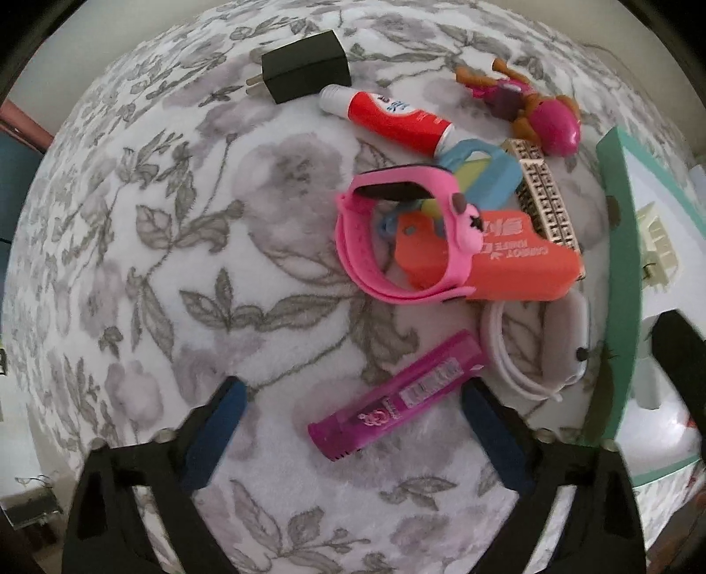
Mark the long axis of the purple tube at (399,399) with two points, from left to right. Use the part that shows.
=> (316,448) and (477,341)
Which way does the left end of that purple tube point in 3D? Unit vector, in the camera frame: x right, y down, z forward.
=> (-0.82, 0.58, -0.01)
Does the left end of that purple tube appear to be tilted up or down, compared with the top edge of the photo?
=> Down.
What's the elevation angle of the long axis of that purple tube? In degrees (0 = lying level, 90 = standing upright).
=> 1°.
